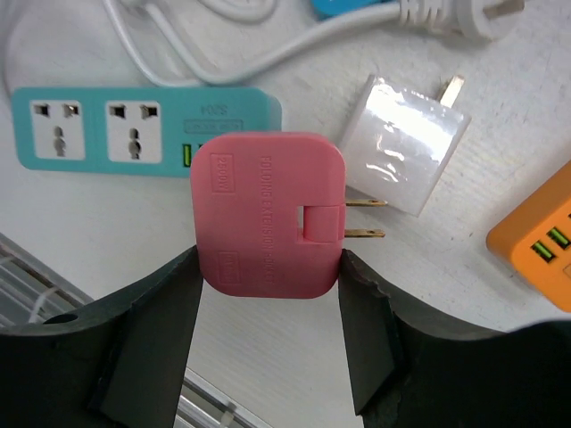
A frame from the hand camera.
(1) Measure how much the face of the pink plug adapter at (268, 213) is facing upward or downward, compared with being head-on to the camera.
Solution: Downward by 17 deg.
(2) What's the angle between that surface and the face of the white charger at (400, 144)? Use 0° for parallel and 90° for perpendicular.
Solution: 9 deg.
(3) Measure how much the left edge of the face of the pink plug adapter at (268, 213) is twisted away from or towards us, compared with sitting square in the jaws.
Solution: Away from us by 3 deg.
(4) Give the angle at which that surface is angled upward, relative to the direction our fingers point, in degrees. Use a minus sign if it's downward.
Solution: 33
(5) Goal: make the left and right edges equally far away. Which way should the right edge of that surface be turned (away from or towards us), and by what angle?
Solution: Turn it away from us by 6 deg.
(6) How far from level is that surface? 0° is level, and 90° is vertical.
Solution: 9 deg.
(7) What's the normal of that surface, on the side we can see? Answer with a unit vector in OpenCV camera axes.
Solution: (-0.06, 0.29, -0.95)
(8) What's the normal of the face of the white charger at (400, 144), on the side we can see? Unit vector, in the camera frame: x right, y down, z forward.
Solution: (-0.16, 0.17, -0.97)
